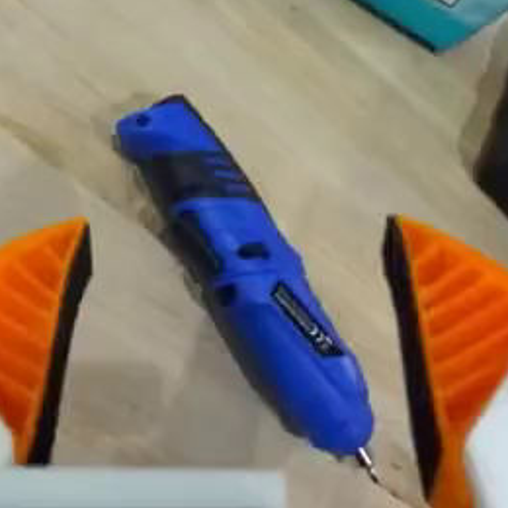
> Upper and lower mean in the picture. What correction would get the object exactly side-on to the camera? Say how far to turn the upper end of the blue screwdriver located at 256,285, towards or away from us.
turn it away from us by 5°
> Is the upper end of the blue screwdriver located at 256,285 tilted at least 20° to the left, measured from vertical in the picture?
yes
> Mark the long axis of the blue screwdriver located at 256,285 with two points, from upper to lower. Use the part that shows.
143,106 and 379,480
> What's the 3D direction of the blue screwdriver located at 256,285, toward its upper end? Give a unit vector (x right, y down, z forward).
x=-0.53, y=-0.84, z=-0.04
